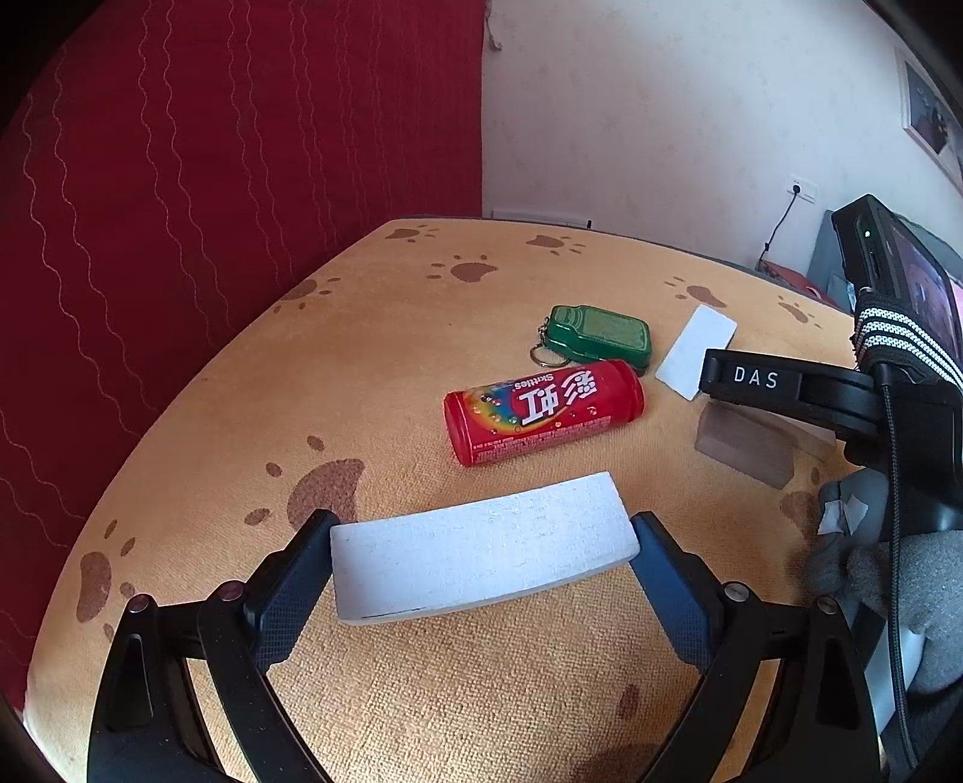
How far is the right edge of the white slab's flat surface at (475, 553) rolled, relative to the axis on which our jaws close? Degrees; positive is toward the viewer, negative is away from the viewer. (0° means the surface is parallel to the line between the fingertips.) 0
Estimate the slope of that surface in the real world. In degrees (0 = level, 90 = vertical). 8°
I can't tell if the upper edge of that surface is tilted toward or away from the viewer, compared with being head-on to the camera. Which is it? away from the viewer
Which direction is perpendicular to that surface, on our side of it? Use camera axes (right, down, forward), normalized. x=0.01, y=-0.64, z=-0.77
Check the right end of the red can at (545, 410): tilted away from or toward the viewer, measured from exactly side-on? away from the viewer
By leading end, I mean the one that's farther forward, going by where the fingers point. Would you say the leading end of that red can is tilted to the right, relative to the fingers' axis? yes
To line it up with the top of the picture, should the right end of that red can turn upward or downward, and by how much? turn it 14° downward
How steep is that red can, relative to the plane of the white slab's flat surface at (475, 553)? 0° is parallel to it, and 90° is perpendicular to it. 2°
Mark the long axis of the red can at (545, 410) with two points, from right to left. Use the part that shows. (641, 385) and (448, 434)
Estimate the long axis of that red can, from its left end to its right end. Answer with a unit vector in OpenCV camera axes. x=0.95, y=-0.21, z=0.24
